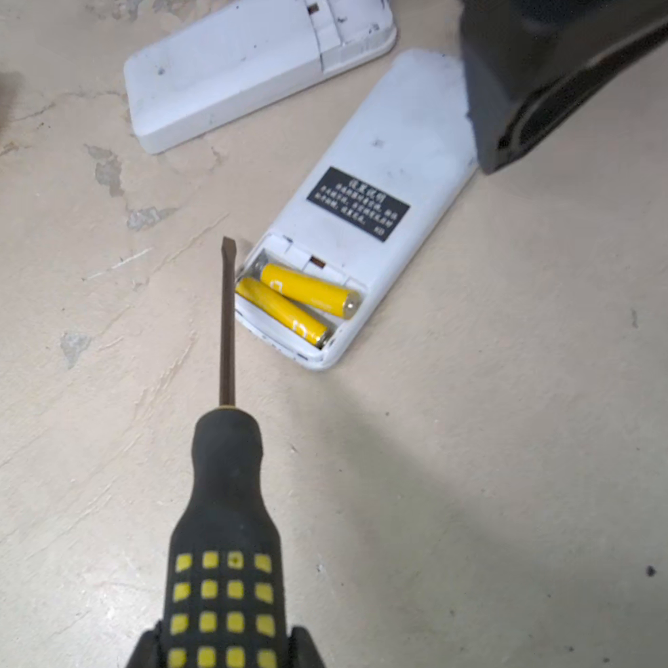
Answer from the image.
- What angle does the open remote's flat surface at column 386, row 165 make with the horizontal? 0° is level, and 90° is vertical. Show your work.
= Normal (right, down, forward): [0.03, -0.41, -0.91]
Up: [-0.04, -0.38, -0.92]
Result: 5°
